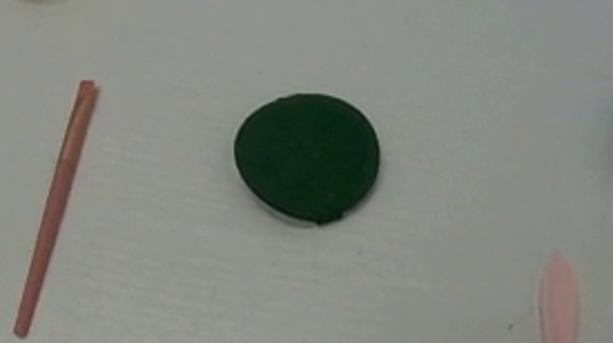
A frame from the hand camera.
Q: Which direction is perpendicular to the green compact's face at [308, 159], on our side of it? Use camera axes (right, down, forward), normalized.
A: [-0.01, -0.50, -0.87]
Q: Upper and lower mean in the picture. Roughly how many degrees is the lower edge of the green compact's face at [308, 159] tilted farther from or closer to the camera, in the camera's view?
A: closer to the camera by 31 deg
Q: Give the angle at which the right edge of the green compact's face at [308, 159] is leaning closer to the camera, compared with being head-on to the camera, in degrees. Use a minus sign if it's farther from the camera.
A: 0
